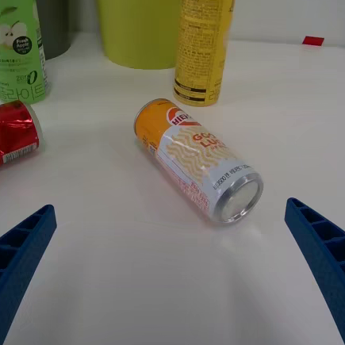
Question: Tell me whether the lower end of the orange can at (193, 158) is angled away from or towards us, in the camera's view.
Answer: Towards.

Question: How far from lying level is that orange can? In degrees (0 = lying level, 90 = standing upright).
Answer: 2 degrees.

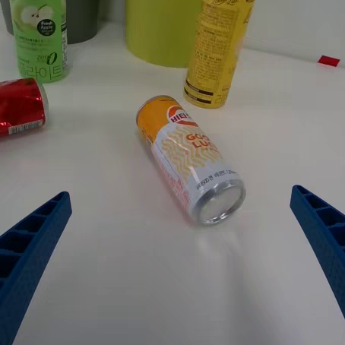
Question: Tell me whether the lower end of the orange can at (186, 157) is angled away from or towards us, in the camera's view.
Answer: Towards.

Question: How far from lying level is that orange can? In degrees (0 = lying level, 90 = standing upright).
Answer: 2 degrees.

